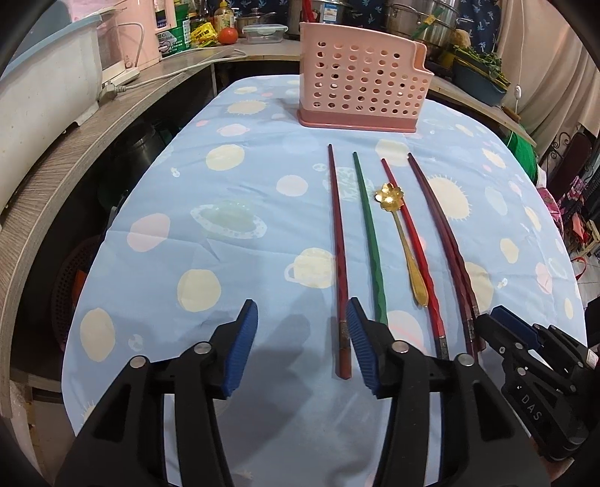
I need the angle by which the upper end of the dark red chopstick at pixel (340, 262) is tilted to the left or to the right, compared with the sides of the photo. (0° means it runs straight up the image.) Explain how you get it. Ends: upper (329, 144); lower (343, 379)
Result: left by 3 degrees
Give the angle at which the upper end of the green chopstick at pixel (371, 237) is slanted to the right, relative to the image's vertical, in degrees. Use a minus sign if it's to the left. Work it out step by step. Ends: upper (354, 152); lower (381, 324)
Result: -9
